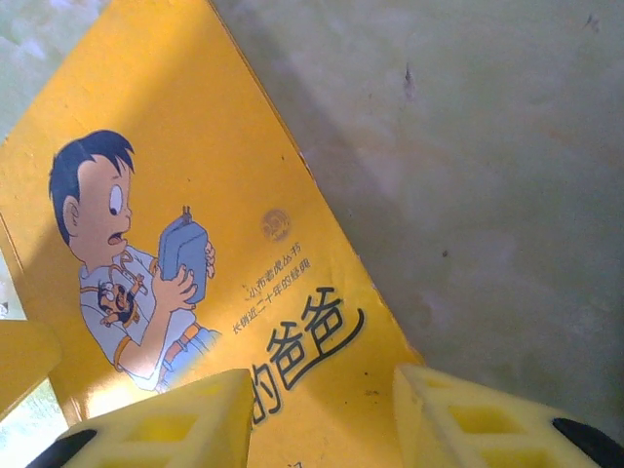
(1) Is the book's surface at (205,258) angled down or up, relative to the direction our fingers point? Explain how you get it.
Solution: Normal (right, down, forward): (-0.40, 0.00, -0.91)
Fingers: (0.01, -0.42, 0.91)
Result: up
